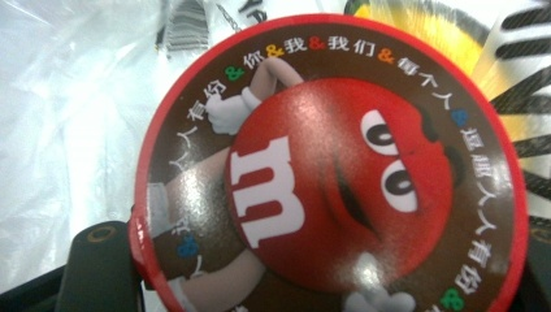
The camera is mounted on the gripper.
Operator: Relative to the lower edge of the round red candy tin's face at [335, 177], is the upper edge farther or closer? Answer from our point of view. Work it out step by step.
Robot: Normal (right, down, forward): x=-0.02, y=-0.25, z=-0.97
Result: Farther.
